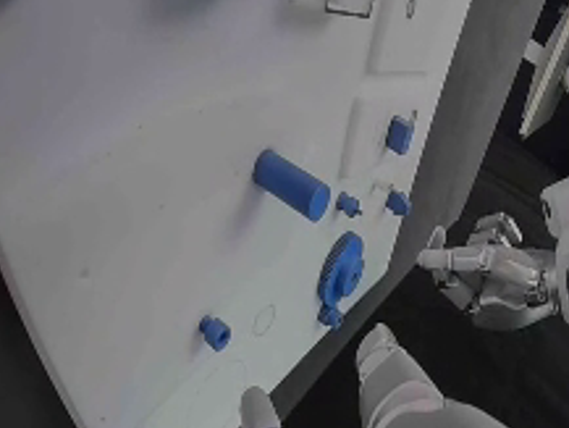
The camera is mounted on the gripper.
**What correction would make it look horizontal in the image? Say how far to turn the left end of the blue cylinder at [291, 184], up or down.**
Turn it 34° down

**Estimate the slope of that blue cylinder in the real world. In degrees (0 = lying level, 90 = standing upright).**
85°

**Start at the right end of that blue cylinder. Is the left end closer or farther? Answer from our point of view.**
Farther

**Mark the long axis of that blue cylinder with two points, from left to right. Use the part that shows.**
[256, 162] and [326, 208]

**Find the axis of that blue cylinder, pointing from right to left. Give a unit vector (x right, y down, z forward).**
(-0.72, -0.42, 0.55)

